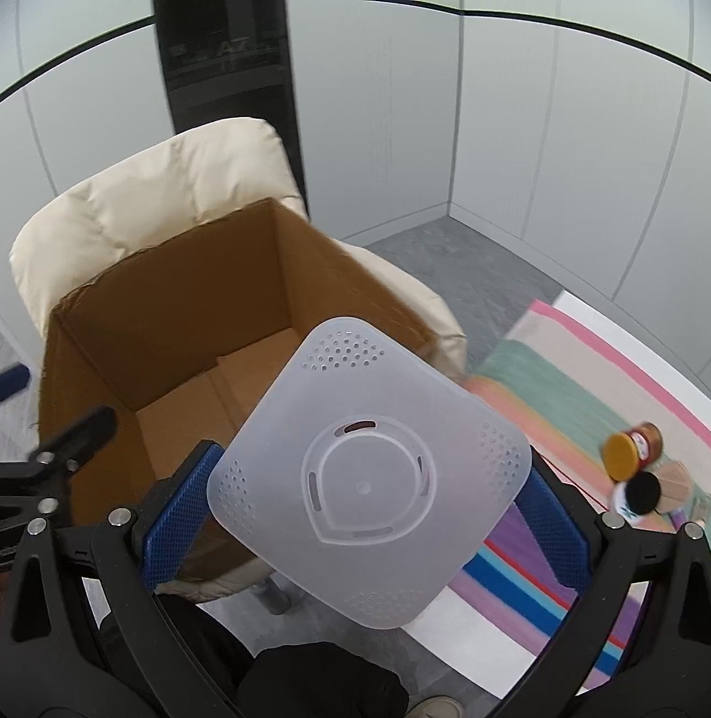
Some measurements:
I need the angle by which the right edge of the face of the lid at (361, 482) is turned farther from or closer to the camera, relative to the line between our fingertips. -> 2 degrees closer
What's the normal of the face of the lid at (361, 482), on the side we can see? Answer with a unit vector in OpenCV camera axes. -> [-0.05, -0.08, -1.00]
